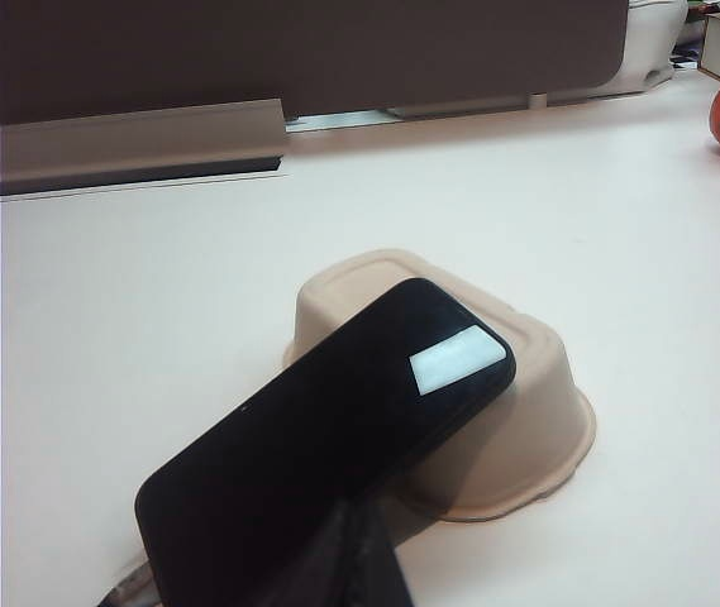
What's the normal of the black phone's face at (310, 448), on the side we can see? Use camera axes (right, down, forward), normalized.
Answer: x=-0.35, y=-0.64, z=-0.69
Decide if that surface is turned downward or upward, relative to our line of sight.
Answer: Up.
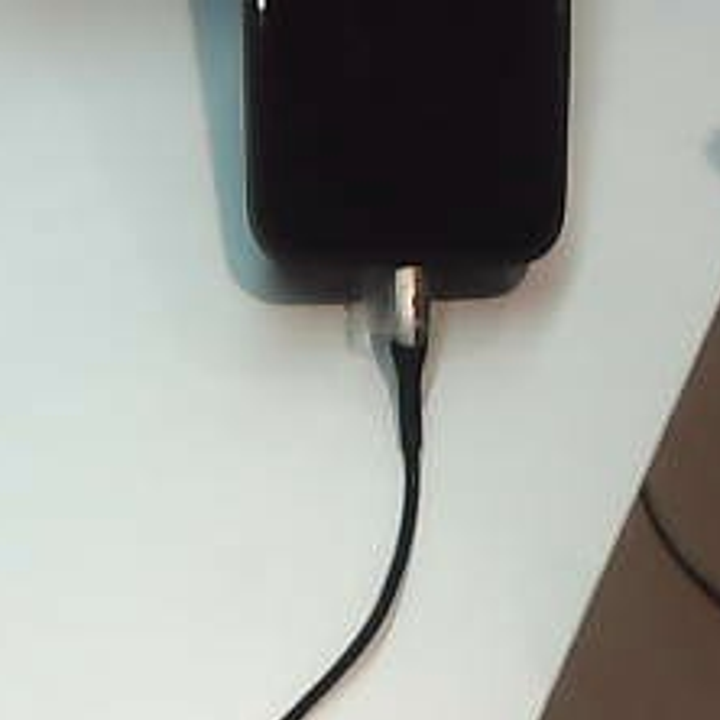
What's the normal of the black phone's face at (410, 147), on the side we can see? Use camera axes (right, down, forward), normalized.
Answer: x=0.31, y=-0.11, z=-0.94
